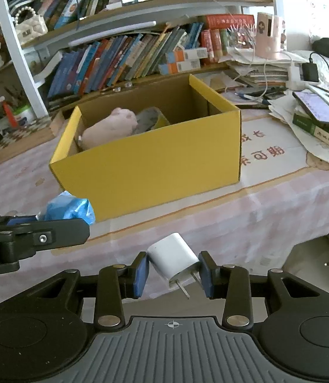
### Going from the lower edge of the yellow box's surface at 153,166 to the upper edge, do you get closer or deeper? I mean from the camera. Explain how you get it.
Normal (right, down, forward): (0.19, 0.65, -0.73)
Result: closer

